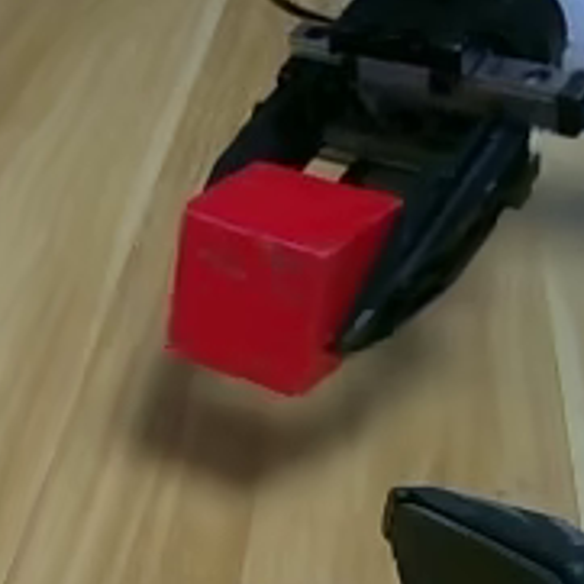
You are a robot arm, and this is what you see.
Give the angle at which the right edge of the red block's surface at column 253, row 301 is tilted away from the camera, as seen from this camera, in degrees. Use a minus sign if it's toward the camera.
-28
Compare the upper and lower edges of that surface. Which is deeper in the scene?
lower
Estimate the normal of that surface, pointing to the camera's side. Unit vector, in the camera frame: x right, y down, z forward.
x=-0.42, y=0.29, z=-0.86
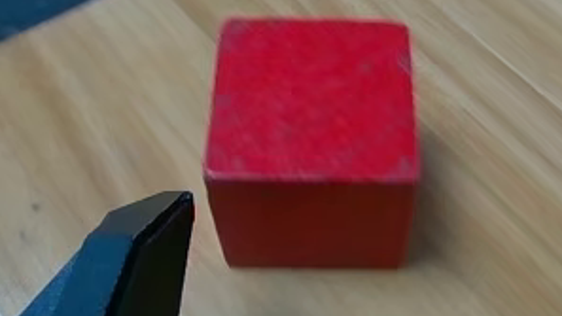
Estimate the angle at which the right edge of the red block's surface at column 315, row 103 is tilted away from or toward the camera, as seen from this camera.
toward by 1 degree
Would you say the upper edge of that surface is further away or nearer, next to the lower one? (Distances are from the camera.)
further away
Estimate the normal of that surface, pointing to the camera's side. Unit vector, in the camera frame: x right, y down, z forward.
x=-0.06, y=-0.56, z=-0.83
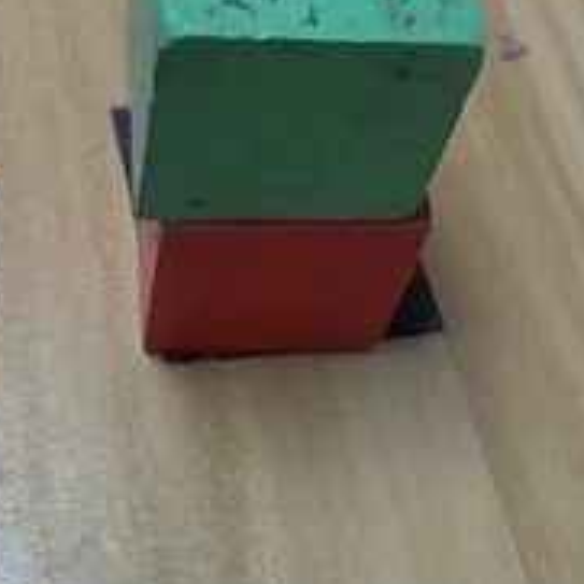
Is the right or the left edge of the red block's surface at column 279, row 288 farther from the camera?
right
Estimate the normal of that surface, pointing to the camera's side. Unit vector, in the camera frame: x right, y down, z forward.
x=0.11, y=0.86, z=-0.49
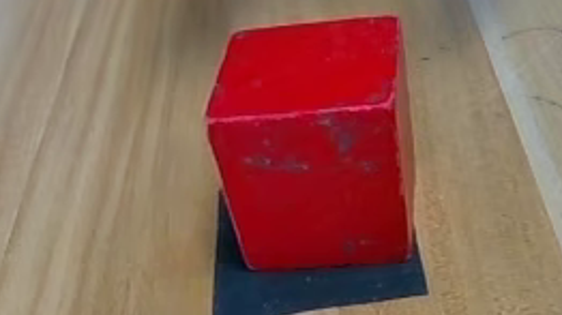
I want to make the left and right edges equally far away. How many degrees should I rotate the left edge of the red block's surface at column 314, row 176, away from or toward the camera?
turn it toward the camera by 7 degrees
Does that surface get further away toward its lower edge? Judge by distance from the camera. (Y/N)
Y
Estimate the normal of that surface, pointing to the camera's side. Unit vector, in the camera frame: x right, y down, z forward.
x=-0.12, y=0.54, z=-0.83
